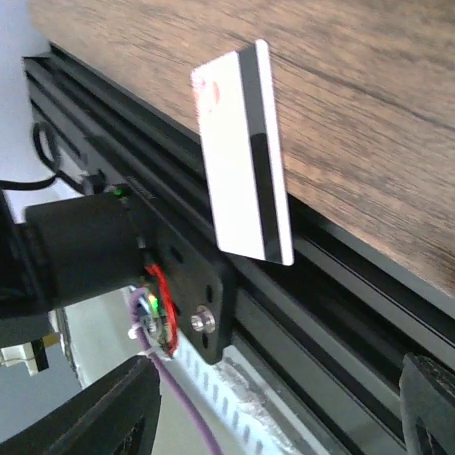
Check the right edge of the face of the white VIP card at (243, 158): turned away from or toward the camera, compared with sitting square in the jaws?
Toward.
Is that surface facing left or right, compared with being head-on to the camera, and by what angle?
53 deg left.
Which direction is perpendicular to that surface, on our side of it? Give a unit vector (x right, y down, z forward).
x=-0.82, y=0.22, z=-0.53
